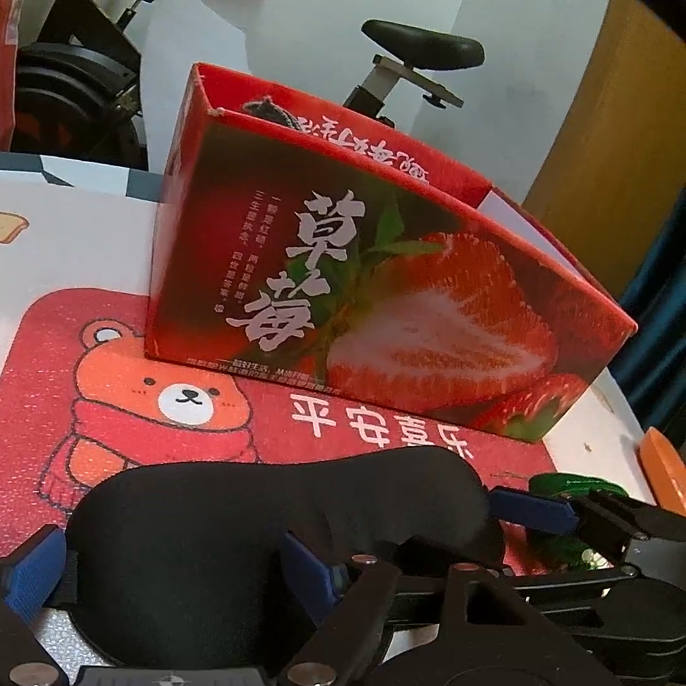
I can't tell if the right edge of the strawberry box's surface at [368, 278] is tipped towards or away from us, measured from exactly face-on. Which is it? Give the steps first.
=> Normal (right, down, forward): (0.22, 0.63, -0.74)
Result: Away from us.
